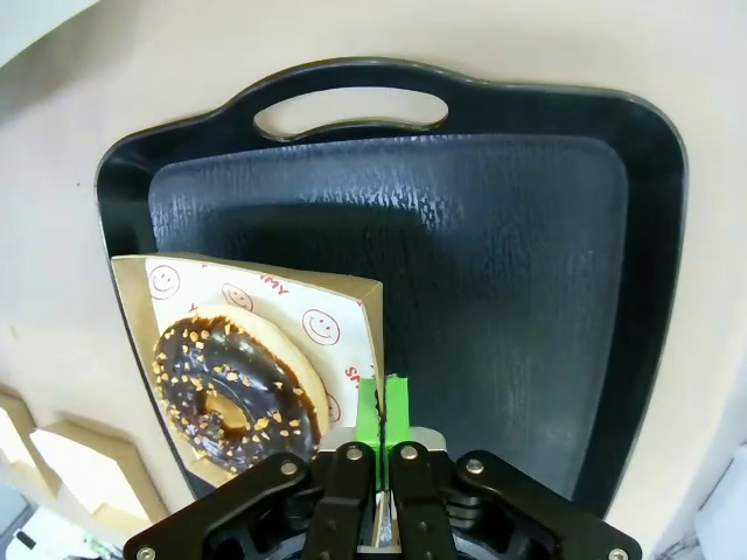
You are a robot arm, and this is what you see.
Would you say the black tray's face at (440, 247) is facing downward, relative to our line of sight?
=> Yes
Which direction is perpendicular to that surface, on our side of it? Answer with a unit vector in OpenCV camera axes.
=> (-0.19, 0.35, -0.92)
